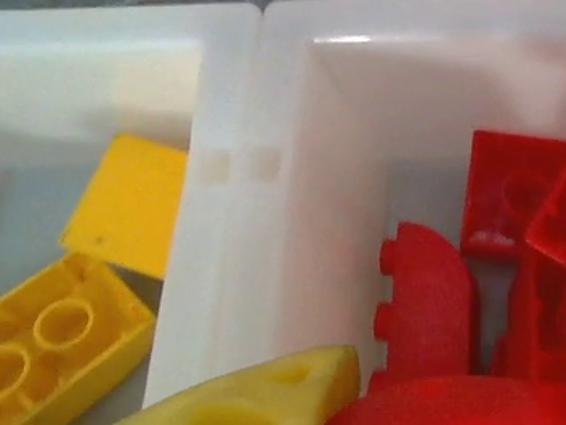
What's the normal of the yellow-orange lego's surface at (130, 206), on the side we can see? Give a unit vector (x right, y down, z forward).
(-0.37, -0.22, -0.90)
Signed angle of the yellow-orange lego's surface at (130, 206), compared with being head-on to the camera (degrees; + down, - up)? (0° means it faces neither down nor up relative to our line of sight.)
-16
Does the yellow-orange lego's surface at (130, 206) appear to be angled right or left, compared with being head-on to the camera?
left
